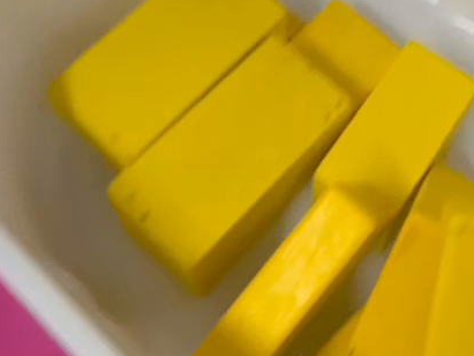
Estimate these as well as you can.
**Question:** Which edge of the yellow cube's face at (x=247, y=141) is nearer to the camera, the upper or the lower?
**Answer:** lower

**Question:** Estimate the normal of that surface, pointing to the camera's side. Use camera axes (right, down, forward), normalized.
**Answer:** [-0.08, -0.42, -0.91]

